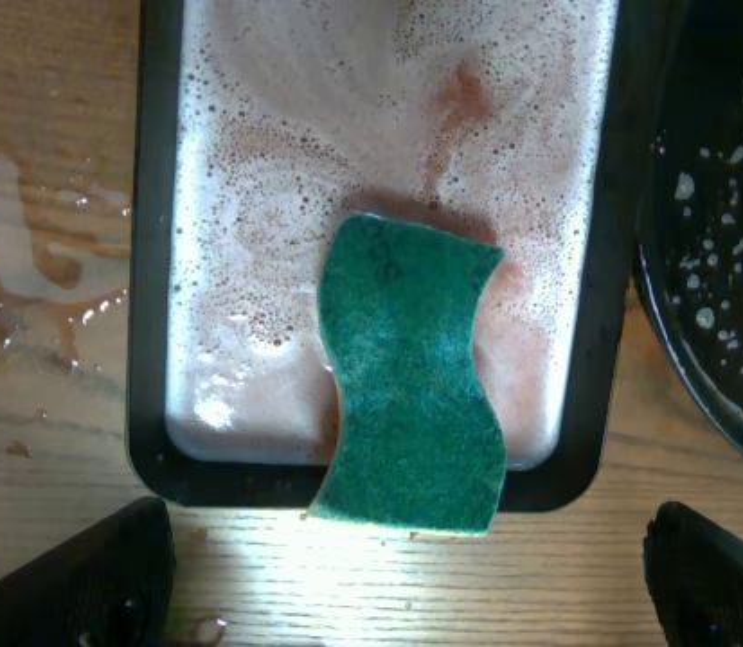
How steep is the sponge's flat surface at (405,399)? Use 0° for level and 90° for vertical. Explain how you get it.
Normal (right, down, forward): [0.01, 0.00, -1.00]
Up: [0.09, 0.19, -0.98]
Result: 12 degrees
